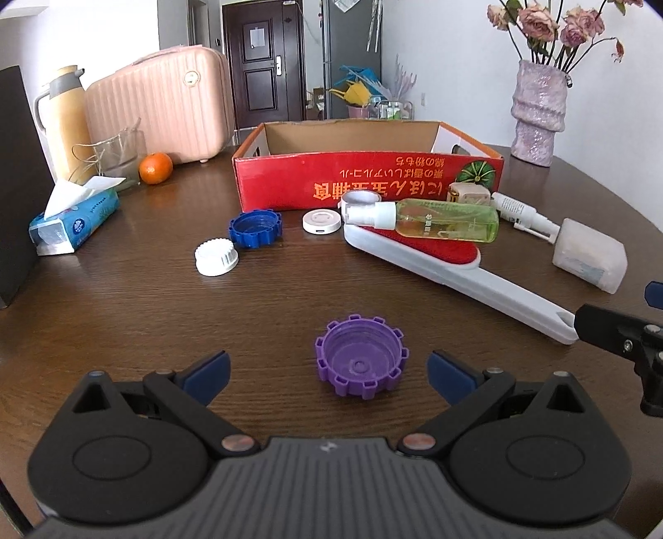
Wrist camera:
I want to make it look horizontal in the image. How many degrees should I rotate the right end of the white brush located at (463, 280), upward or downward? turn it 23° upward
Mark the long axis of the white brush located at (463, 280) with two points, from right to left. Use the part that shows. (581, 332) and (341, 232)
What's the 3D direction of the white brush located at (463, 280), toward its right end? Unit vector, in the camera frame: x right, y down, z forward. (0.81, 0.36, -0.47)
